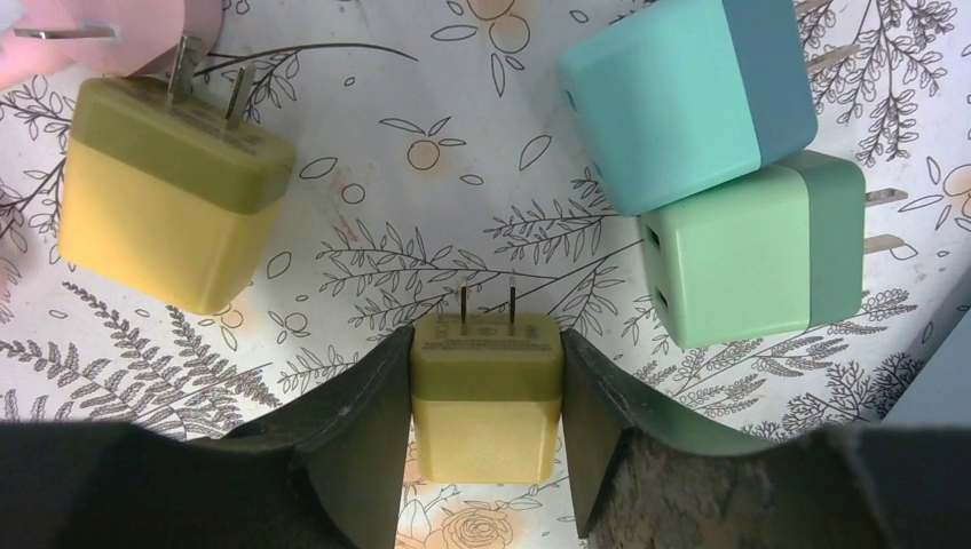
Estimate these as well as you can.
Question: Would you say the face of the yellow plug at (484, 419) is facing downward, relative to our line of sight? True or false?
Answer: true

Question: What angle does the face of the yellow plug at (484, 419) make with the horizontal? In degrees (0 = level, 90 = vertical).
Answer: 1°

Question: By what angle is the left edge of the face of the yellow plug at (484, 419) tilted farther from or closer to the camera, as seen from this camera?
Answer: farther from the camera by 1°

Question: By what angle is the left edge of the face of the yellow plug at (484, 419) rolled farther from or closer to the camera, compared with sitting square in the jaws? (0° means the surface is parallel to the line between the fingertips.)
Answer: 0°

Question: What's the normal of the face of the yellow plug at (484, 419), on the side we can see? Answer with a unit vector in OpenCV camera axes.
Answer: [-0.01, 0.38, -0.92]

